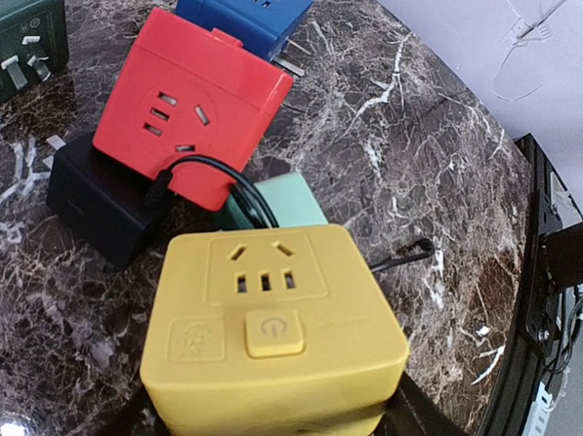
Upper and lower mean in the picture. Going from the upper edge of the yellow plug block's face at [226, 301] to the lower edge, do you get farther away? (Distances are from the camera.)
No
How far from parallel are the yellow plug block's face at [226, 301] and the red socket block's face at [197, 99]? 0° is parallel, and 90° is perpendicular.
78 degrees
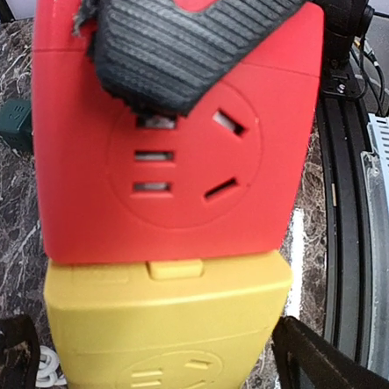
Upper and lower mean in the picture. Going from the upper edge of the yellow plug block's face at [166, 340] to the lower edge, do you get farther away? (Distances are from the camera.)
Yes
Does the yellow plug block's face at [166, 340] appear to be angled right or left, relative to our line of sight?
Right
